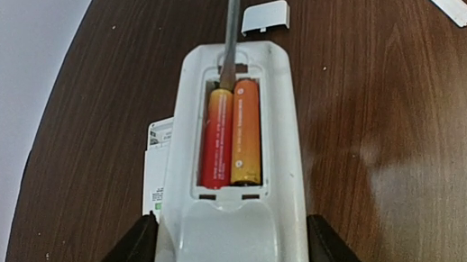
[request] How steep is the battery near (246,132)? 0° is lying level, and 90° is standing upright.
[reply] 10 deg
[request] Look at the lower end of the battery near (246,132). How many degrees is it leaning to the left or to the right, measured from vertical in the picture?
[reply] 0 deg
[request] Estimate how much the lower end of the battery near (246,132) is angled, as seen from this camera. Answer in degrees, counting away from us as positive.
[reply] -31
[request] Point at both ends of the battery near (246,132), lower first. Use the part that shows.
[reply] (246,185) and (246,79)
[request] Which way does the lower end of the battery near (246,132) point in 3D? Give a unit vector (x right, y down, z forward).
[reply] [-0.02, 0.86, -0.50]
